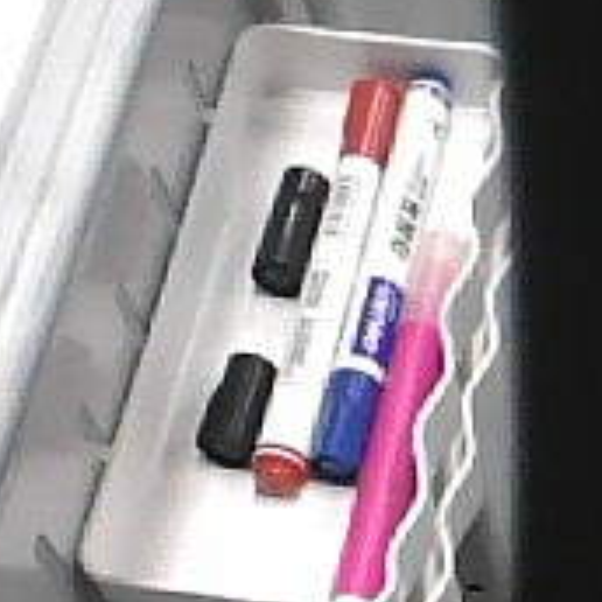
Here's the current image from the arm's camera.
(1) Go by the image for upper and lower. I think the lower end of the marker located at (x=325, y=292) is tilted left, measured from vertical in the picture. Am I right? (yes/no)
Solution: yes
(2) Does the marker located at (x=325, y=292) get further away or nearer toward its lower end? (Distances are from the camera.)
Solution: nearer
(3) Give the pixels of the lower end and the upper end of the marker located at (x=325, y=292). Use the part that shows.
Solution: (x=269, y=494) and (x=384, y=80)
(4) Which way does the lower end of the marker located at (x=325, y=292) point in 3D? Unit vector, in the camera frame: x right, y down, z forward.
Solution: (-0.24, 0.77, -0.59)
